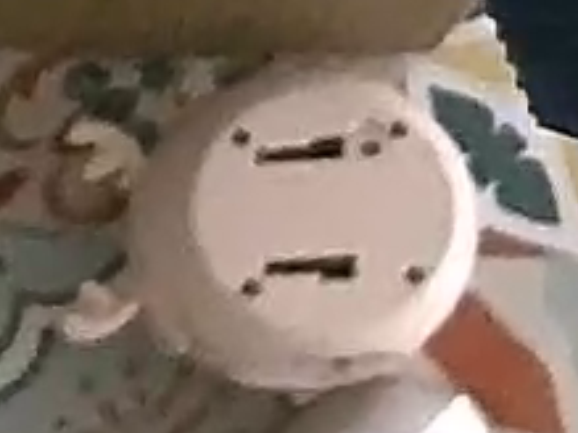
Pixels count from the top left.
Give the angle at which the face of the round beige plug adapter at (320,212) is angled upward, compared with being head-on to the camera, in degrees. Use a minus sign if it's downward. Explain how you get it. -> Normal (right, down, forward): x=0.29, y=-0.26, z=-0.92
Result: 16
